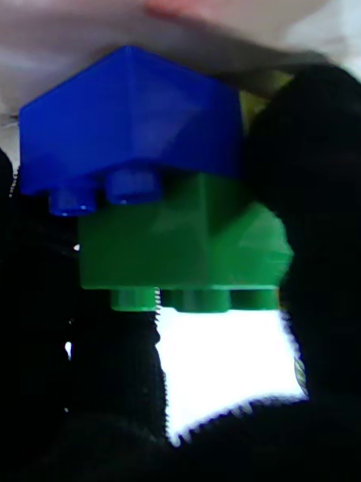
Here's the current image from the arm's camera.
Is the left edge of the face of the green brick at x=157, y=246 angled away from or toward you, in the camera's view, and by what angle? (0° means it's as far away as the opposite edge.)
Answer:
30 deg away.
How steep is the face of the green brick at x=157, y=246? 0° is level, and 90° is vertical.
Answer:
83 deg.
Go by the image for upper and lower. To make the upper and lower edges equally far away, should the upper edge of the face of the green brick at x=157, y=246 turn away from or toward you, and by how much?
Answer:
Turn it 4 deg away from me.
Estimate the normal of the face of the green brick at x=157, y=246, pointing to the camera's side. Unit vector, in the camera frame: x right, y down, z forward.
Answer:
x=-0.45, y=0.05, z=-0.89
